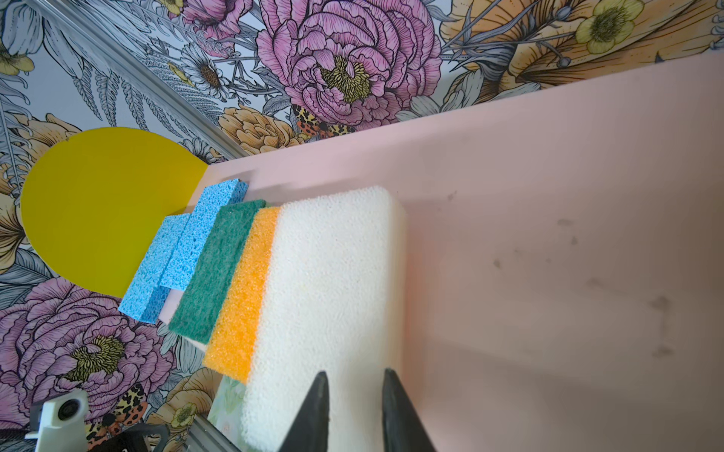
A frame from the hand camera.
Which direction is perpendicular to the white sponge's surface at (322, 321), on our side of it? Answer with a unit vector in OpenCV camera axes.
x=-0.38, y=-0.43, z=-0.82
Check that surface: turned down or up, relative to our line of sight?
Up
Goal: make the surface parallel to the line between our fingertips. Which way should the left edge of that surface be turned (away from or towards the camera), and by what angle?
Turn it 24 deg towards the camera
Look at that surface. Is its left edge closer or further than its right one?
Further
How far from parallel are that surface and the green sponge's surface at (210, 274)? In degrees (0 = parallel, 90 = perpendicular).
8 deg
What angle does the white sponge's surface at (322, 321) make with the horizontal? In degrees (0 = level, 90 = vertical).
8 deg
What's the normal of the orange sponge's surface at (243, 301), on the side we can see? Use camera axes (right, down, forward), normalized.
x=-0.49, y=-0.43, z=-0.76
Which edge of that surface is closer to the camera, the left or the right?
Right
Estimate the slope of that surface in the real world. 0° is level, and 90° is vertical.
2 deg
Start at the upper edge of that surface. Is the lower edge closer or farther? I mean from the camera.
Closer
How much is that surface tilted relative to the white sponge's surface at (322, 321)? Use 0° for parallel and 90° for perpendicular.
7 deg
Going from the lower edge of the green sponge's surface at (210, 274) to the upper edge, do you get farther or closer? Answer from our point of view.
Farther
